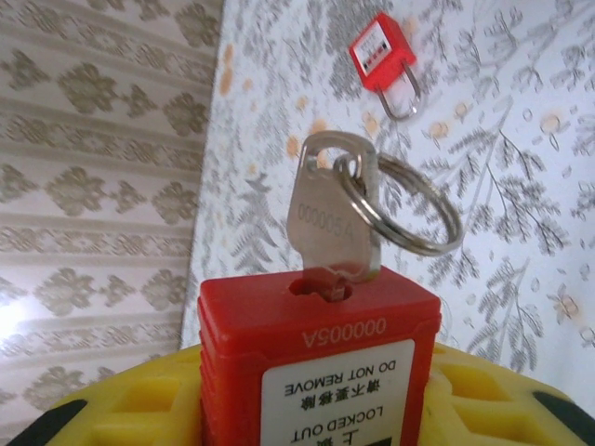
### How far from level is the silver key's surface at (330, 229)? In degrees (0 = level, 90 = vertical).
1°

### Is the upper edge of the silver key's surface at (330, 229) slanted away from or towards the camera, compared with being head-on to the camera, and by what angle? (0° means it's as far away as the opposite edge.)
6° away

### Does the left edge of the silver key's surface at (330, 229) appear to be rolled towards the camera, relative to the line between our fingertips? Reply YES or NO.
NO

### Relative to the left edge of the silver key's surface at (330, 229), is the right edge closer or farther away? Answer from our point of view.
closer

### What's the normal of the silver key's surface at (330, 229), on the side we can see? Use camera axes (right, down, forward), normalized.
x=-0.77, y=-0.09, z=-0.63

